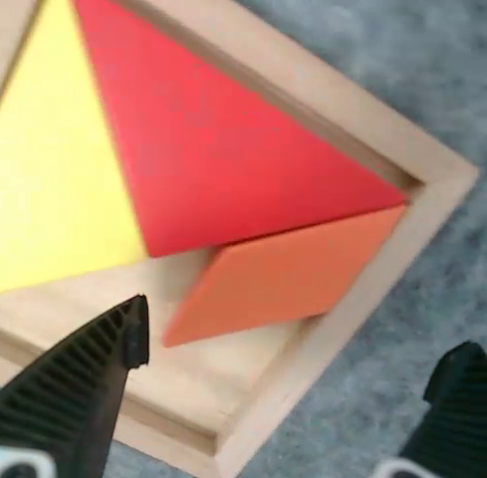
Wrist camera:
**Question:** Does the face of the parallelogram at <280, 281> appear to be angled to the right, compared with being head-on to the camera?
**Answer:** Yes.

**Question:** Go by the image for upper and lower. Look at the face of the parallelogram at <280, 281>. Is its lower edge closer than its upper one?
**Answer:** No.

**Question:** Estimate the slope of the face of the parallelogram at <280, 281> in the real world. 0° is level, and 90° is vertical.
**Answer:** 2°.

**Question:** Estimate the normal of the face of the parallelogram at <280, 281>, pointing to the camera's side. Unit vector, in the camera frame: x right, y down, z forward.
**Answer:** [0.16, 0.35, -0.92]

